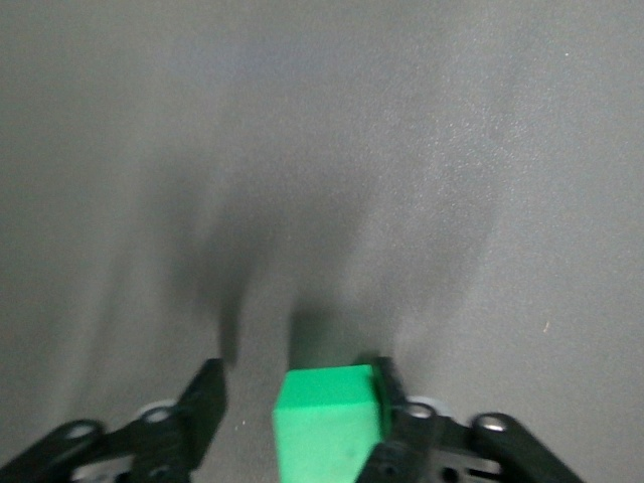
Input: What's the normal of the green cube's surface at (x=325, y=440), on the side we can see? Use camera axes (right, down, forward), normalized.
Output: [-0.01, -0.03, -1.00]
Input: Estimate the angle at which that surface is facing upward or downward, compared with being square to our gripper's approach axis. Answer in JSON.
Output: {"direction": "up", "degrees": 6}
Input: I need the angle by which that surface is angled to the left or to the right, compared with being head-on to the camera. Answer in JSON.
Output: {"direction": "none", "degrees": 0}
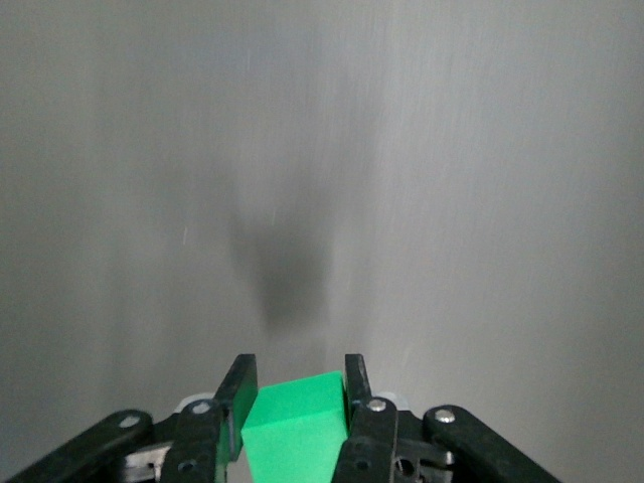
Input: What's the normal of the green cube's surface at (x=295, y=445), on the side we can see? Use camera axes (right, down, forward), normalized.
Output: [0.04, 0.11, -0.99]
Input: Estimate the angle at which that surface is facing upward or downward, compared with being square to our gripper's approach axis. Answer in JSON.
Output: {"direction": "down", "degrees": 2}
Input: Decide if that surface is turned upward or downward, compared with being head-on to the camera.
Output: Down.
